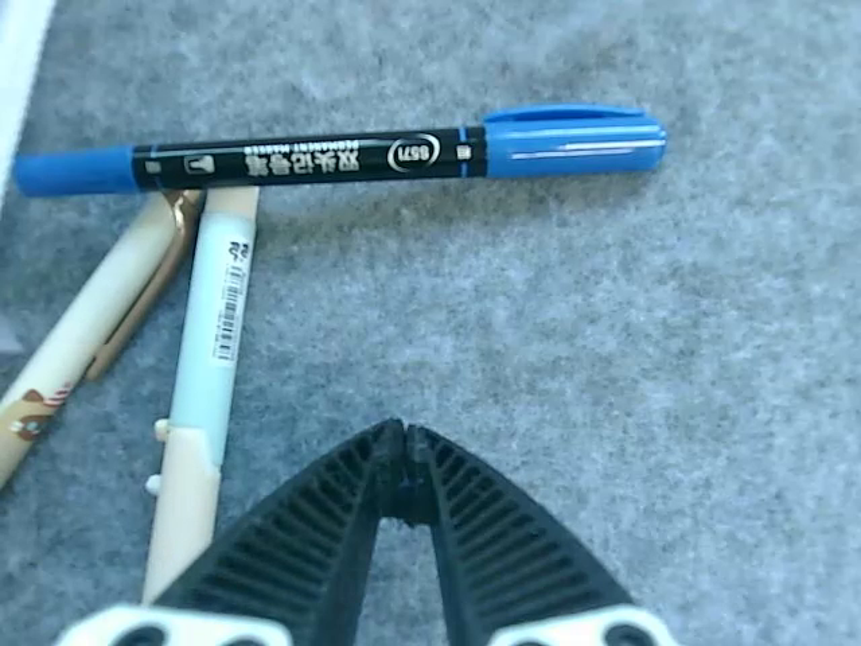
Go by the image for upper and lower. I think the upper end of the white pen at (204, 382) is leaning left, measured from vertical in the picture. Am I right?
No.
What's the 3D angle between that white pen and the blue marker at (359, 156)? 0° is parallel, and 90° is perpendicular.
79 degrees.
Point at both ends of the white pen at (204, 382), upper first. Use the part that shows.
(233, 182) and (171, 602)
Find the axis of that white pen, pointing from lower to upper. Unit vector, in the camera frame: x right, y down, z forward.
(0.10, -0.99, 0.13)
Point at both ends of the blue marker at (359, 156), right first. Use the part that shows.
(665, 134) and (15, 181)
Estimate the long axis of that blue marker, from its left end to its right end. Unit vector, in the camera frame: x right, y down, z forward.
(1.00, -0.09, 0.03)
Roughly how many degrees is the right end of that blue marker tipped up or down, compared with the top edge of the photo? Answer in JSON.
{"direction": "up", "degrees": 4}
